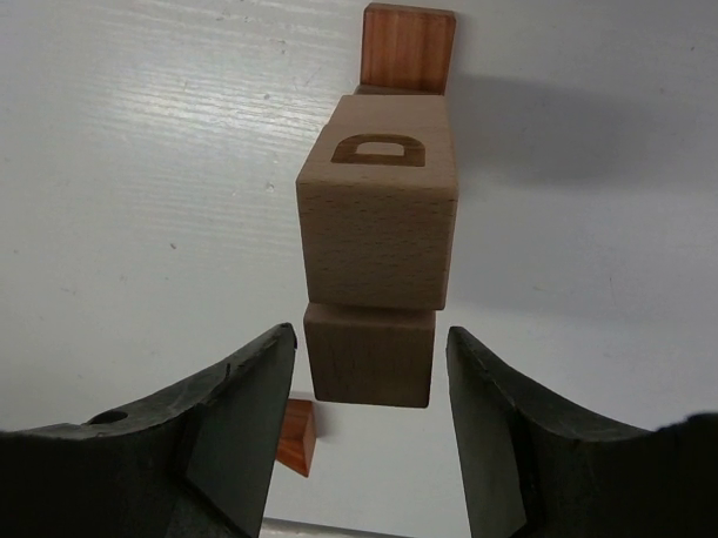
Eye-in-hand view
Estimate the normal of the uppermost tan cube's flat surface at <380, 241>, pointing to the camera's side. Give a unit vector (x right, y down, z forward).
x=-0.15, y=0.60, z=-0.79
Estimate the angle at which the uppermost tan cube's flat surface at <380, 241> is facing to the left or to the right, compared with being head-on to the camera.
8 degrees left.
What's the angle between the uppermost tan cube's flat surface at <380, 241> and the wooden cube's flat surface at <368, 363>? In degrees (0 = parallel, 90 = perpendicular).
3 degrees.
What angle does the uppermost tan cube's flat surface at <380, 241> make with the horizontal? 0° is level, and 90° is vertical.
2 degrees.
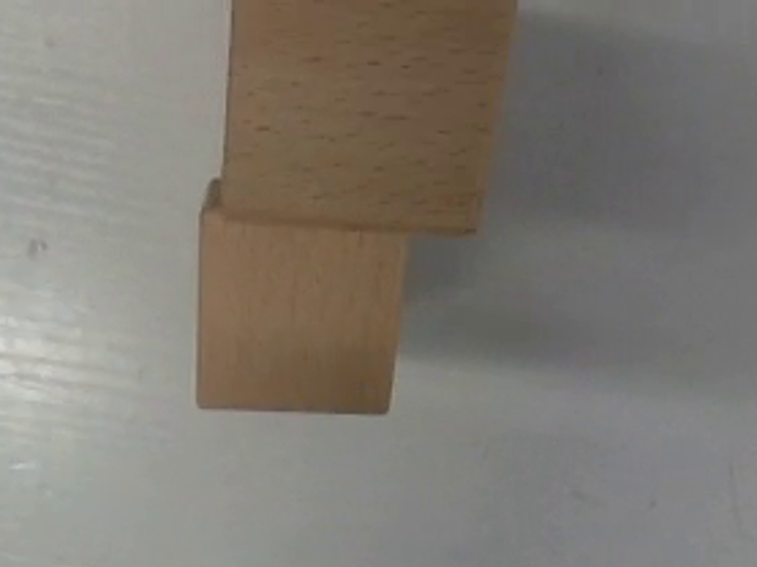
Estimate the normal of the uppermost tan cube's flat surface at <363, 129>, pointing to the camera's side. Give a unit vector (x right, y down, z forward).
x=0.08, y=0.23, z=-0.97
